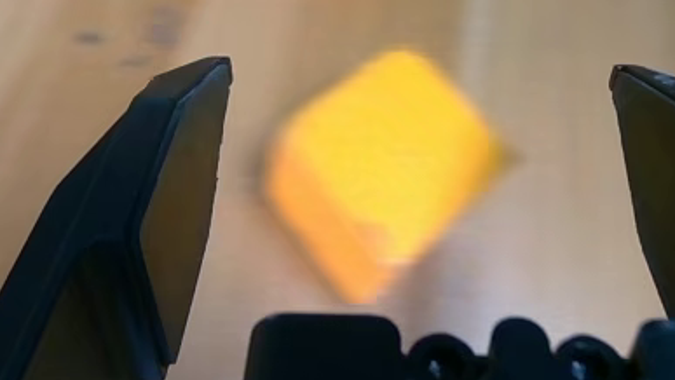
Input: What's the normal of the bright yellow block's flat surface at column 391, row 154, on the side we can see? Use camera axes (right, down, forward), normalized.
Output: x=0.13, y=-0.35, z=-0.93
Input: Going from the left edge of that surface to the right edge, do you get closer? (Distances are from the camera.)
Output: no
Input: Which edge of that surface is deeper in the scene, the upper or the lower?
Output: the upper edge
